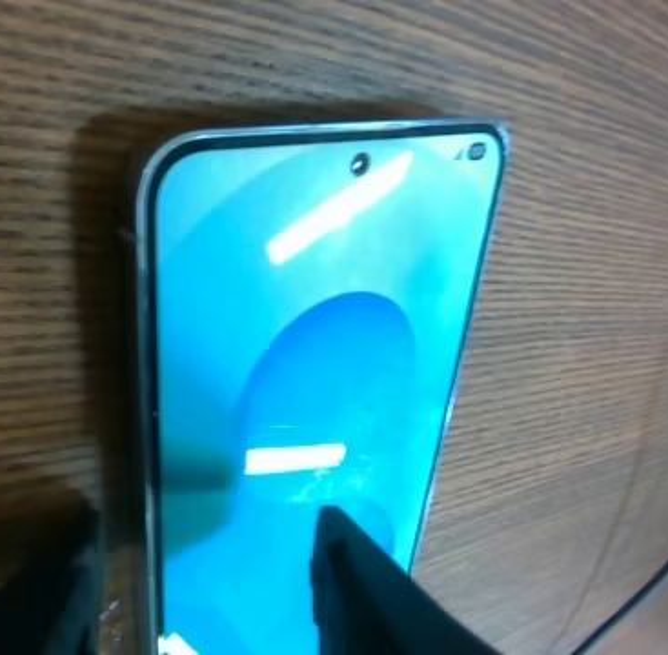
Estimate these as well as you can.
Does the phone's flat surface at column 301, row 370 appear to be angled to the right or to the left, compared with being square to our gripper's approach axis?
Right

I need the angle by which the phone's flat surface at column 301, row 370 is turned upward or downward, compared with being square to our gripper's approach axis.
0 degrees

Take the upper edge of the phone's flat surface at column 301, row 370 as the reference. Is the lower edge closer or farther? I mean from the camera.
Farther

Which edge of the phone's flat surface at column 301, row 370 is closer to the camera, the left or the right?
Left

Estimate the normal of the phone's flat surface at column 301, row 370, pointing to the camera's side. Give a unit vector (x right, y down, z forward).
x=0.65, y=0.38, z=-0.66

